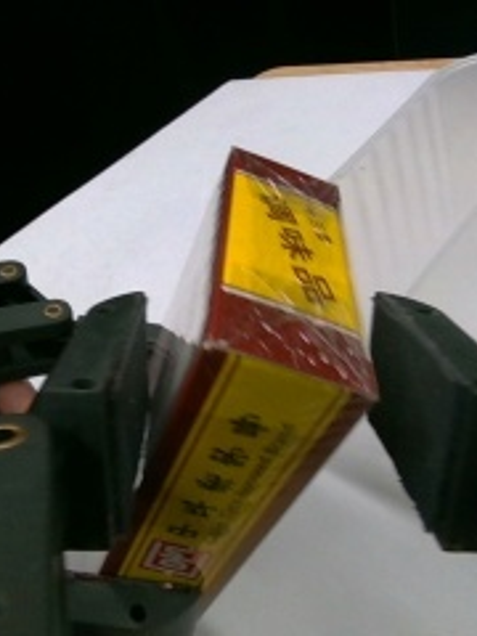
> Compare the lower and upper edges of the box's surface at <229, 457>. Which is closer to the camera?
upper
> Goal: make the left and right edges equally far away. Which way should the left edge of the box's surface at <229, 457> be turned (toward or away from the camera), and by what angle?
turn it 2 degrees toward the camera
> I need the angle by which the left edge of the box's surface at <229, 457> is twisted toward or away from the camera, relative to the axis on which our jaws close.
3 degrees away
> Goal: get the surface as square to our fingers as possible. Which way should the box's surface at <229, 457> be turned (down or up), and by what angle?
turn it 21 degrees up
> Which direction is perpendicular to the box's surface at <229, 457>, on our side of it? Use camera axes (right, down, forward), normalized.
(-0.01, 0.63, -0.78)
